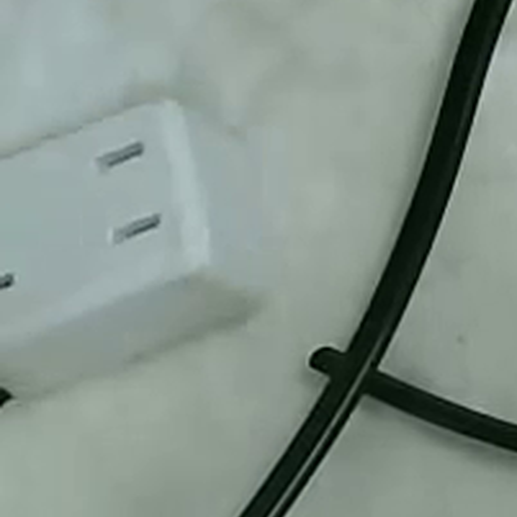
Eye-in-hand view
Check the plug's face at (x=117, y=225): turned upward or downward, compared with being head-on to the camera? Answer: Up
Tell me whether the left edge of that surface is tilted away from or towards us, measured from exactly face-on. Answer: Away
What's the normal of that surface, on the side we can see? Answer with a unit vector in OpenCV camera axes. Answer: (-0.42, -0.28, -0.86)
